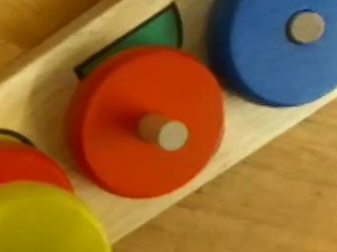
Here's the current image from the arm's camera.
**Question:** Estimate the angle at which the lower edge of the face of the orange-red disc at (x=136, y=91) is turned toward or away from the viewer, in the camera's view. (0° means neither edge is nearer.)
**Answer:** 7 deg away

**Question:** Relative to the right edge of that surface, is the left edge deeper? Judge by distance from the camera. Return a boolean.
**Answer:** false

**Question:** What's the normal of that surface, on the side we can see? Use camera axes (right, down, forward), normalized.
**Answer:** (0.39, 0.16, -0.91)

